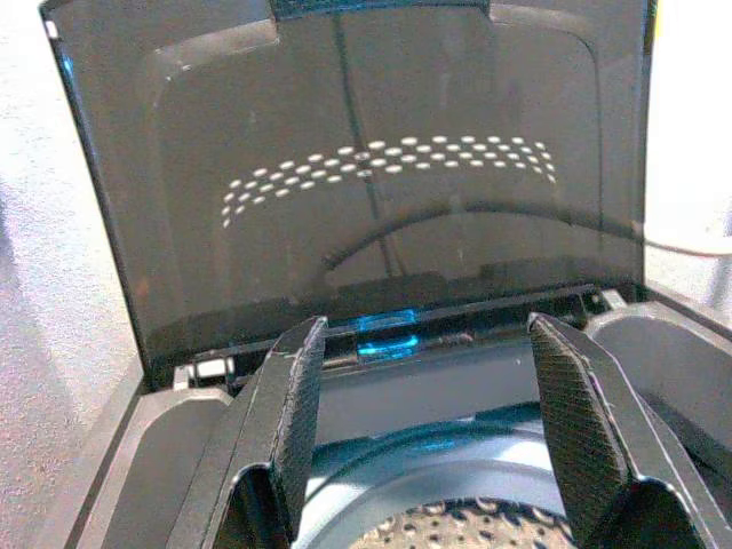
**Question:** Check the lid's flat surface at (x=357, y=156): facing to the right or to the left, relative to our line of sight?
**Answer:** right

